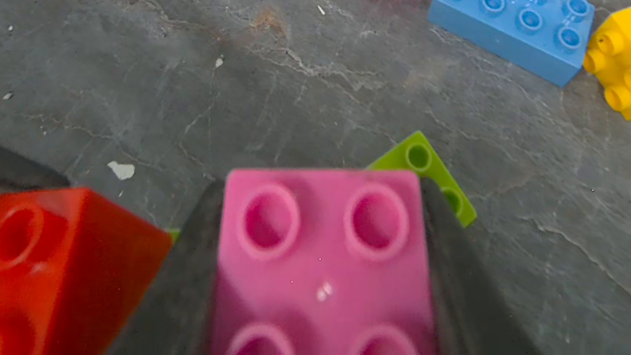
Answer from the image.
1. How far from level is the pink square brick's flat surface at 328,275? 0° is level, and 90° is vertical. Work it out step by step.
Normal (right, down, forward): (-0.04, -0.14, -0.99)
Up: (-0.02, -0.22, -0.98)
Result: 5 degrees.
